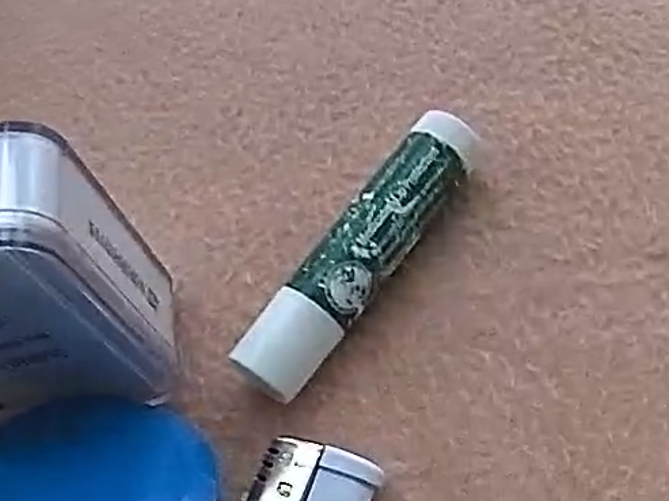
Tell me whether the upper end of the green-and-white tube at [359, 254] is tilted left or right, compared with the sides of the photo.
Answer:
right
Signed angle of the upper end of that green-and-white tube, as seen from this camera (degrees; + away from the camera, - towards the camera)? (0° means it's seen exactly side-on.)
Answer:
18
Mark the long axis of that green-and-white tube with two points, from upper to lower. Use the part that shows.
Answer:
[464, 122] and [254, 386]
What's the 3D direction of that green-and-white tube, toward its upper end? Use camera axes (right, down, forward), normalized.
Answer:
(0.60, -0.75, 0.28)
